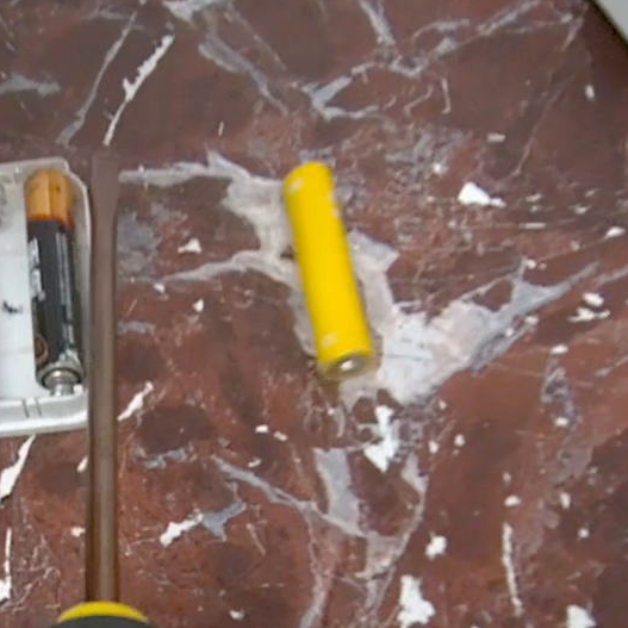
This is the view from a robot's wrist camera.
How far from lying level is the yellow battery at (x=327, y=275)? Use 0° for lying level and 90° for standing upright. 3 deg
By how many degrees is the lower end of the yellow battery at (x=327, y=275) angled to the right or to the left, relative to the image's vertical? 13 deg to the right
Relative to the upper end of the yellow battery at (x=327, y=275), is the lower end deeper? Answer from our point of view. nope
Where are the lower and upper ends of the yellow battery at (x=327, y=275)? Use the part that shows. (x=351, y=379) and (x=302, y=166)
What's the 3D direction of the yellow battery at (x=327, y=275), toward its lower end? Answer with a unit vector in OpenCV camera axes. x=0.24, y=0.86, z=-0.46
